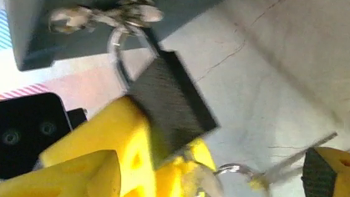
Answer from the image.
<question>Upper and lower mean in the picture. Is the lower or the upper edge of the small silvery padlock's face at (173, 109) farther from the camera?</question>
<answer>Lower</answer>
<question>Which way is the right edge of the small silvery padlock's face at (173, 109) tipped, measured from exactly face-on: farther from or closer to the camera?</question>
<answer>Closer</answer>
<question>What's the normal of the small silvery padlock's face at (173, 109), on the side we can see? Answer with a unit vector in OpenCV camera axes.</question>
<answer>x=-0.65, y=0.24, z=-0.72</answer>
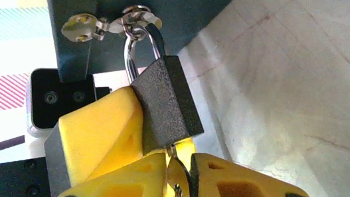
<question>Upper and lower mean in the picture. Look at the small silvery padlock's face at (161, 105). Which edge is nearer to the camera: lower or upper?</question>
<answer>Upper</answer>
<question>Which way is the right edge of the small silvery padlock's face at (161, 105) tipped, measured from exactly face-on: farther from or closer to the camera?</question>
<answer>Closer</answer>
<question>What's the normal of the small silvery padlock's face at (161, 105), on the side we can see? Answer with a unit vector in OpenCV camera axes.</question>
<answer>x=-0.76, y=0.12, z=-0.64</answer>
